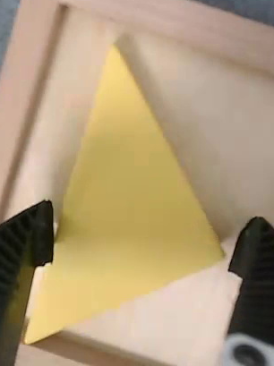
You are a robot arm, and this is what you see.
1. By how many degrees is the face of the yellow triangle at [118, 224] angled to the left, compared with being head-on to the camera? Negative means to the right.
10
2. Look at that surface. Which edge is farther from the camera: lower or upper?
lower
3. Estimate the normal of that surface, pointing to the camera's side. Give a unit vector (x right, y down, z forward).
[-0.12, 0.26, -0.96]
